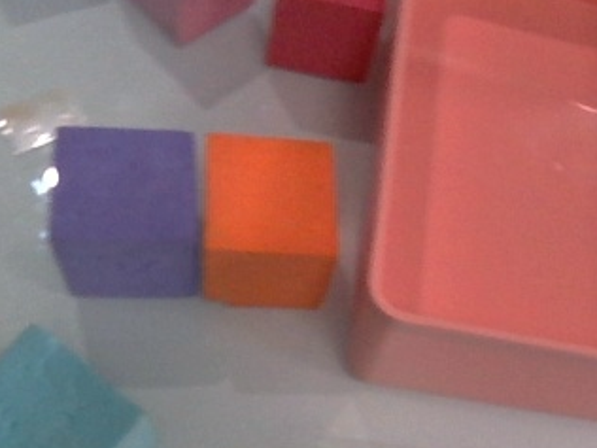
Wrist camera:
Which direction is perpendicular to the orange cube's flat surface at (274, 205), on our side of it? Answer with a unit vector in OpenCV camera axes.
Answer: x=0.15, y=-0.46, z=-0.88
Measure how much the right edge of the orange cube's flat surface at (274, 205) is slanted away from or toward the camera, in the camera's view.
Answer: 8° away from the camera
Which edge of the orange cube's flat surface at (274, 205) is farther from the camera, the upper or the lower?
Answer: the upper edge
